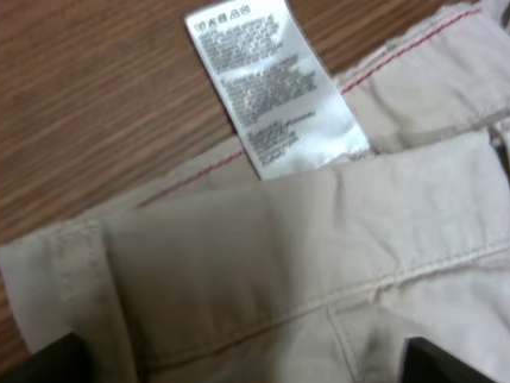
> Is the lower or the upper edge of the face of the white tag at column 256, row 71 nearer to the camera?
lower
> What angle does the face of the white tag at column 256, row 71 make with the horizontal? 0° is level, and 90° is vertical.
1 degree
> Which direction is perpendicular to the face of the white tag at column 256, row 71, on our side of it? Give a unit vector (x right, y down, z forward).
[0.06, -0.22, -0.97]
